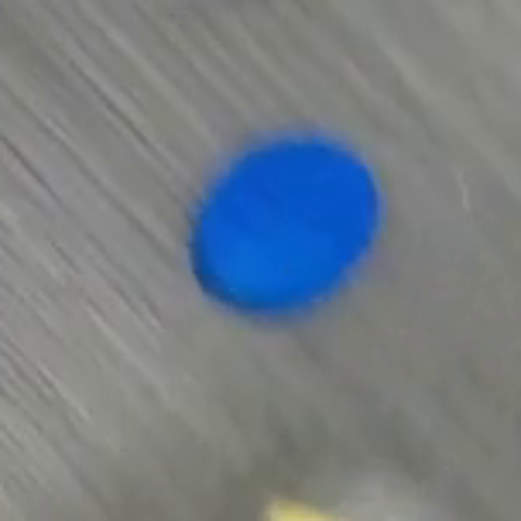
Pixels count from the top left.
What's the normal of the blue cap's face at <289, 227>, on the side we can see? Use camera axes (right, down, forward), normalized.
[0.06, -0.15, -0.99]
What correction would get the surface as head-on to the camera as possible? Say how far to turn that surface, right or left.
Turn it left by 4°.
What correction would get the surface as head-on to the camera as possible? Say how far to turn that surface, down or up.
Turn it down by 10°.
